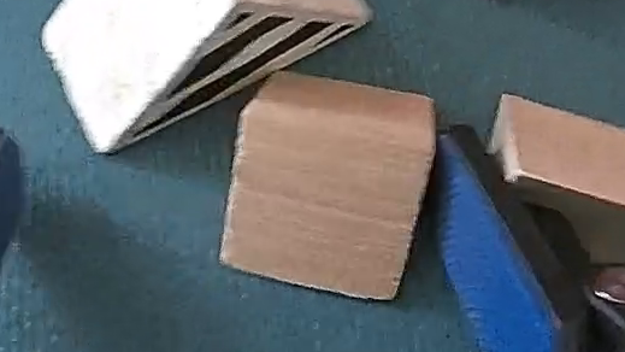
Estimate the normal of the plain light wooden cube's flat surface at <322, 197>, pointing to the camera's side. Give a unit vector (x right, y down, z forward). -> x=-0.13, y=0.39, z=-0.91
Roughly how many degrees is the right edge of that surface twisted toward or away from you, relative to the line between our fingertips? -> 14 deg toward me
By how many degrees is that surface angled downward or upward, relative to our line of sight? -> 25 deg downward
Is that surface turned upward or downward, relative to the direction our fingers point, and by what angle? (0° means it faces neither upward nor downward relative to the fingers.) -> 10 deg upward
